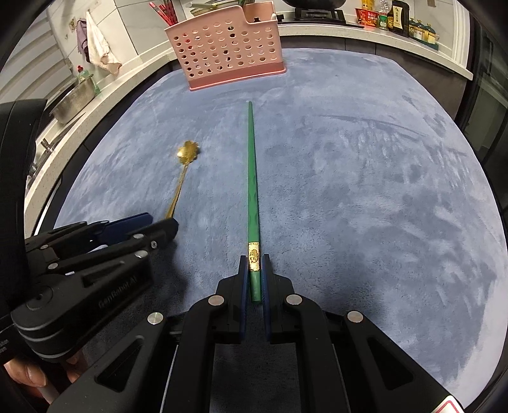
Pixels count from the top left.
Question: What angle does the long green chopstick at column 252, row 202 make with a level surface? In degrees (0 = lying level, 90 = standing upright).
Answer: 2 degrees

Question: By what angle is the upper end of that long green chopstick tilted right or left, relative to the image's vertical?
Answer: left by 1 degree

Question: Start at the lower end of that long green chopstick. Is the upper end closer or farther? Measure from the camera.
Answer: farther

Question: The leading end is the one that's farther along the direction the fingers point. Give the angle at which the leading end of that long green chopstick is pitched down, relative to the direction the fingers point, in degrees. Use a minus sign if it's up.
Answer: -43

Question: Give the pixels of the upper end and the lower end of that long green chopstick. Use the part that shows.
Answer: column 250, row 101 and column 255, row 303

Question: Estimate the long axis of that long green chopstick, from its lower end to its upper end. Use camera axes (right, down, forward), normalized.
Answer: (-0.02, -0.83, 0.56)

